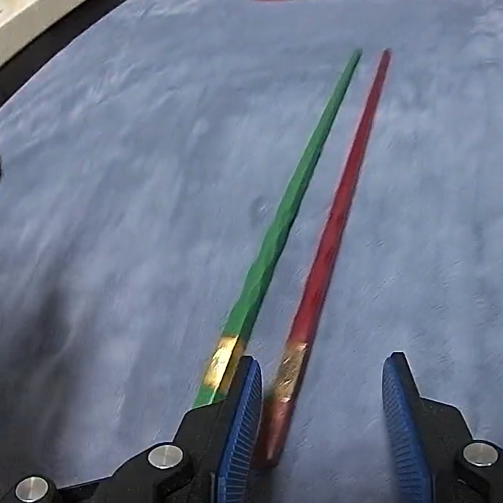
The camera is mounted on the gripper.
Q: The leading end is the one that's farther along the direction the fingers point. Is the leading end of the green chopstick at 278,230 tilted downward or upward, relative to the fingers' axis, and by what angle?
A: 39 deg up
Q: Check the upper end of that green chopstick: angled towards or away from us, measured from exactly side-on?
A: away
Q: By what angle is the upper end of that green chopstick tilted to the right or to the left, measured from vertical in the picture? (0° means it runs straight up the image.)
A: 23 deg right
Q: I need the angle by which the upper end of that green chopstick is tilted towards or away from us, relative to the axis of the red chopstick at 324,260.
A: 0 deg
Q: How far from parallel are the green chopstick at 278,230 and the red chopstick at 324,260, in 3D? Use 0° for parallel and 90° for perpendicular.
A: 1 deg
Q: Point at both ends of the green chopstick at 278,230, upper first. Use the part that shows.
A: 358,50 and 205,412
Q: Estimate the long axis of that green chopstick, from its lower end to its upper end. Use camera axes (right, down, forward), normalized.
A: x=0.34, y=-0.77, z=0.54
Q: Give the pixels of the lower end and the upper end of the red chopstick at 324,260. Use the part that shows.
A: 260,469 and 387,50
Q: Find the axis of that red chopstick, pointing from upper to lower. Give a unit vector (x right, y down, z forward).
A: x=-0.33, y=0.77, z=-0.54
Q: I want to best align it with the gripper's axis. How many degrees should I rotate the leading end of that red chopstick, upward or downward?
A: turn it 39 deg down
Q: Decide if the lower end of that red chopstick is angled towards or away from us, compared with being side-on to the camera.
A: towards
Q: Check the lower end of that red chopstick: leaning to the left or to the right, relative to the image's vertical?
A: left
